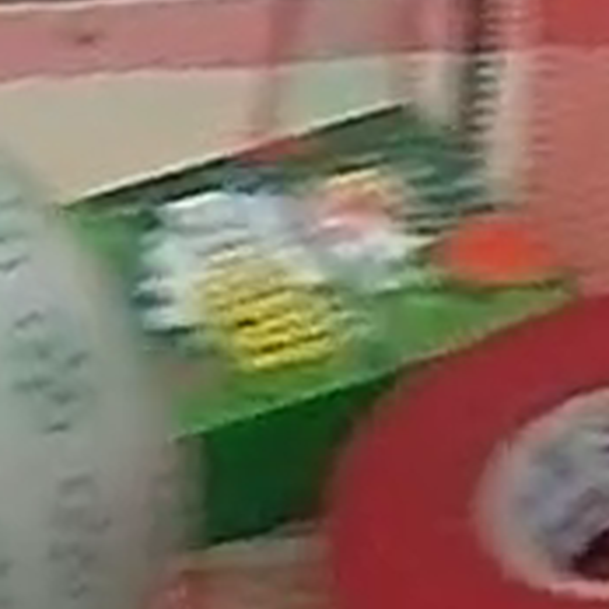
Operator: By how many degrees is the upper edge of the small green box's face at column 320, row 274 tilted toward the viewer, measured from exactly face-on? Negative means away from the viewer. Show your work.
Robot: Normal (right, down, forward): [-0.10, -0.82, -0.57]
Result: -56
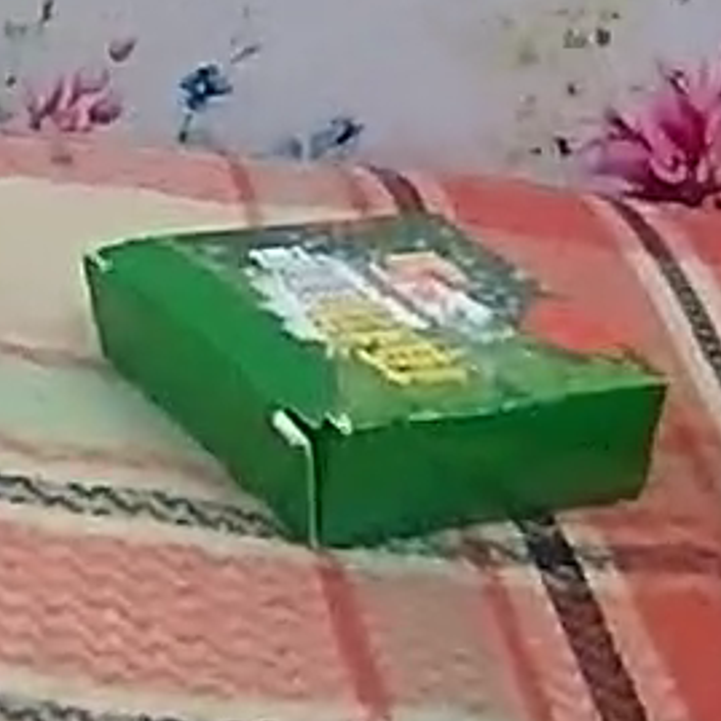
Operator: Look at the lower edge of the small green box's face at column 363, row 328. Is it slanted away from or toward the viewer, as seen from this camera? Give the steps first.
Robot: Normal (right, down, forward): [0.17, -0.89, -0.42]
Result: Toward.
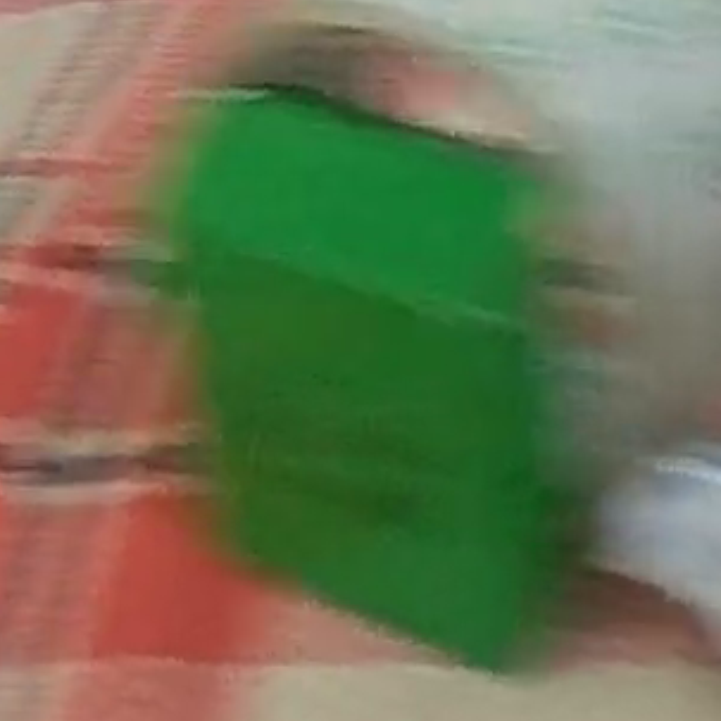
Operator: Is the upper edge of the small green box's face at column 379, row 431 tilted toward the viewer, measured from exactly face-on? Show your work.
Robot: Normal (right, down, forward): [-0.60, 0.50, -0.62]
Result: Yes.
